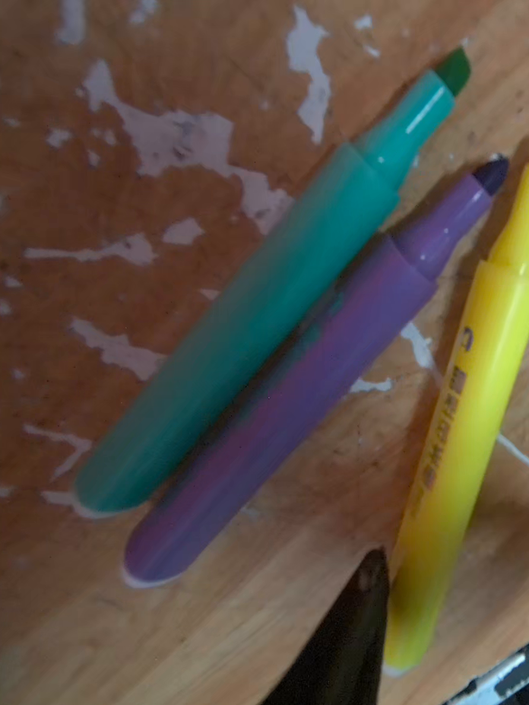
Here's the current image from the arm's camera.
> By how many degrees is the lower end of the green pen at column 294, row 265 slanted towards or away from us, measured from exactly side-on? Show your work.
Ends: lower column 90, row 515; upper column 466, row 55
Axis, upper to lower (right, down, forward): (-0.55, 0.69, 0.46)
Result: 24 degrees away
